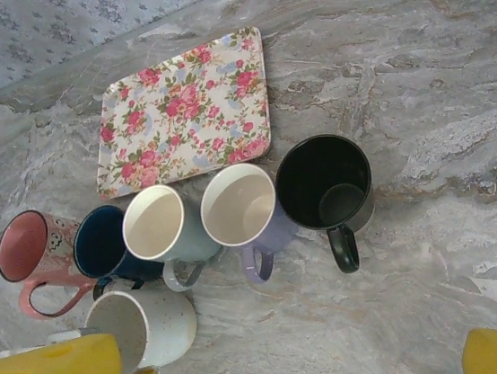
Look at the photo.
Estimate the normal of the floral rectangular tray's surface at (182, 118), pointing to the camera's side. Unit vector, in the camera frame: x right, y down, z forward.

(-0.46, -0.31, -0.83)

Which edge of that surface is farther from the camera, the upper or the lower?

Upper

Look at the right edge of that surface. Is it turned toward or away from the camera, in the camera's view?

Toward

